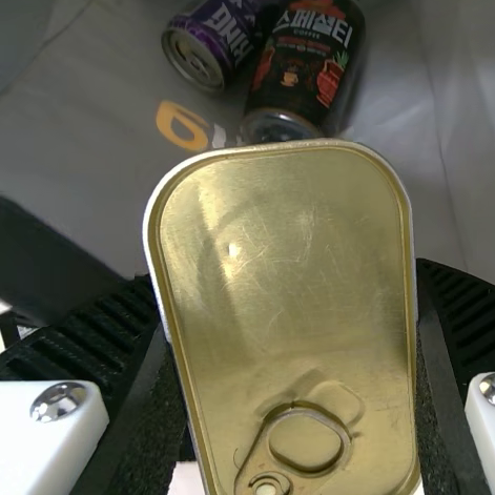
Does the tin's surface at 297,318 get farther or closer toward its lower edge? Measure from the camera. farther
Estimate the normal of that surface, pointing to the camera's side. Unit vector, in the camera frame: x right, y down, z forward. (-0.09, 0.15, -0.98)
